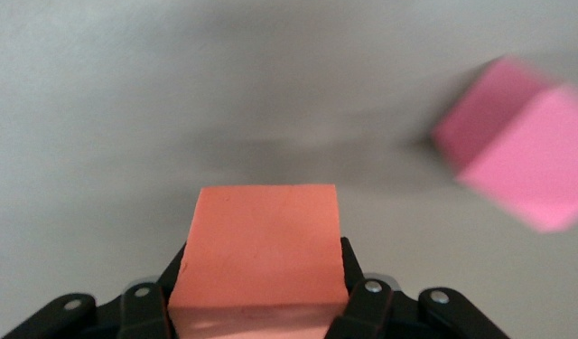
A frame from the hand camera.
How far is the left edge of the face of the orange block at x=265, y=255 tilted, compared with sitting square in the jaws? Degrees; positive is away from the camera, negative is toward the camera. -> 0
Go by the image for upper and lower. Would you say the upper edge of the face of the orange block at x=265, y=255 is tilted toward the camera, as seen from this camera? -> nope
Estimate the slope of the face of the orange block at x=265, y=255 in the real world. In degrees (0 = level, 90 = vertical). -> 83 degrees
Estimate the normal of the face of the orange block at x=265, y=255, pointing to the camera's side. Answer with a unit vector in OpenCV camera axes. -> (-0.01, -0.79, -0.62)
